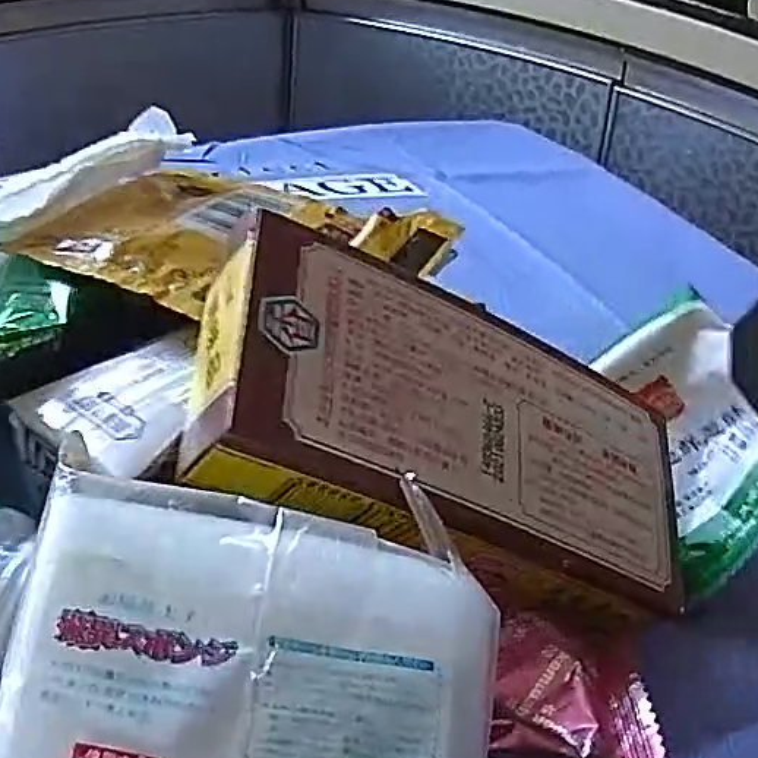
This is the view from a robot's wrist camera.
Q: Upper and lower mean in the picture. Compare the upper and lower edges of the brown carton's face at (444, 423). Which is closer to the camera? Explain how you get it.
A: Normal (right, down, forward): x=0.55, y=-0.45, z=-0.70
Result: Lower.
